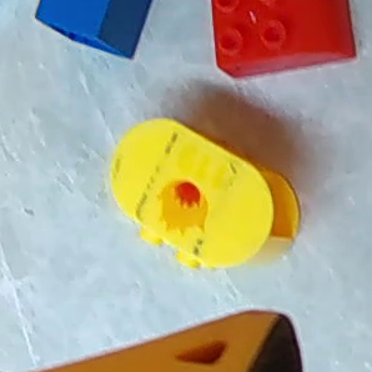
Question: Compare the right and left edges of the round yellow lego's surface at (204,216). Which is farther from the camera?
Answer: The left edge

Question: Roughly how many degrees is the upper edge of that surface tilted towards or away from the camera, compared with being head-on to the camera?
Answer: 3° away from the camera

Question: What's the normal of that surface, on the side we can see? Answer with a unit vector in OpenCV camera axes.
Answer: [-0.40, -0.09, -0.91]

